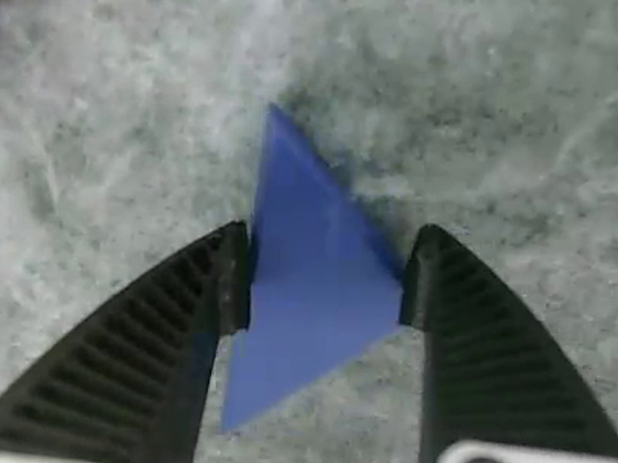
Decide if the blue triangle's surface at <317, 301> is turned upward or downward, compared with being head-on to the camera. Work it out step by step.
Normal (right, down, forward): [0.03, 0.54, -0.84]
Result: down

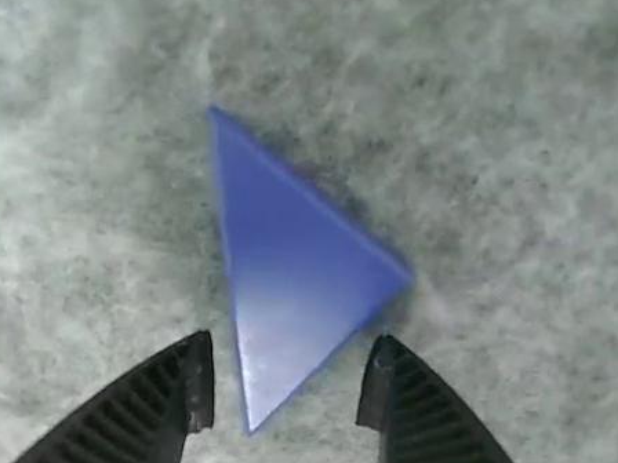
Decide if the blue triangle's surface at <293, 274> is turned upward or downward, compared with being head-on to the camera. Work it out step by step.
Normal (right, down, forward): [-0.01, 0.30, -0.95]
Result: down

